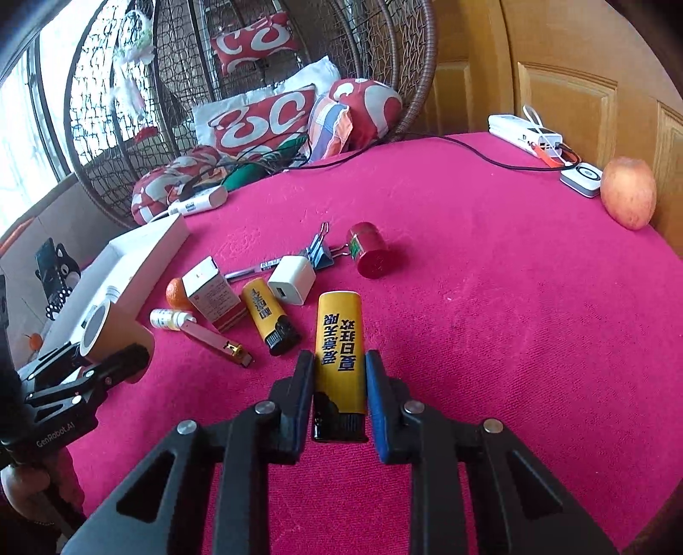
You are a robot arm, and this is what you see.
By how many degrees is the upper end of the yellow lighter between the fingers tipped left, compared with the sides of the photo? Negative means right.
0
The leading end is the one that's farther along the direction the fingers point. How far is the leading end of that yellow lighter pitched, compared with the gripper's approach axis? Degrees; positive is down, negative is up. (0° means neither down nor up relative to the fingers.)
-34
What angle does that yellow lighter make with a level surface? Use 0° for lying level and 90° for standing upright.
2 deg
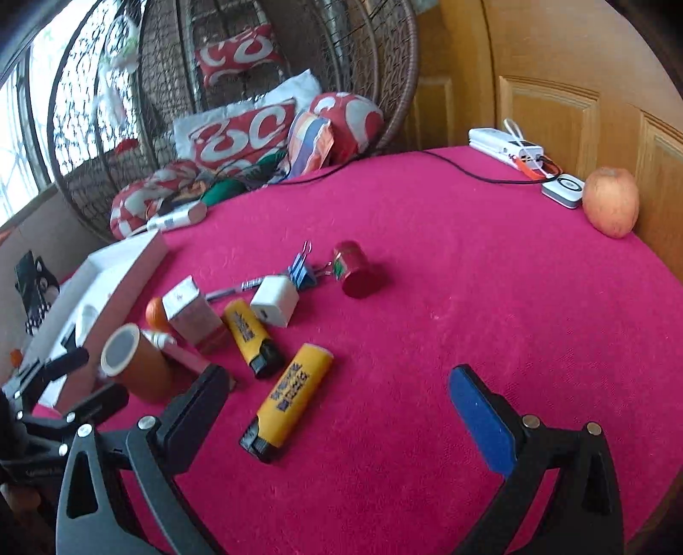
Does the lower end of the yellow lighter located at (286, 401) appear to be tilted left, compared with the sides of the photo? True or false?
true
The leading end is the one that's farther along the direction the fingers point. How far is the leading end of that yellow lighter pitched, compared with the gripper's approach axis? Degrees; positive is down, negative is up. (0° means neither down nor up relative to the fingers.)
-35
